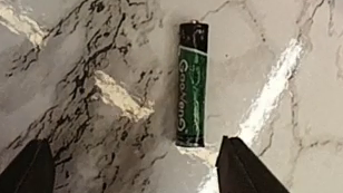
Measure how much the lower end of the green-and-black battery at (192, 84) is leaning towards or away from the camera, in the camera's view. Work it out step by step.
Ends: lower (190, 146); upper (192, 21)
Axis, upper to lower (right, down, forward): x=-0.01, y=0.99, z=0.13
Result: away from the camera by 5 degrees

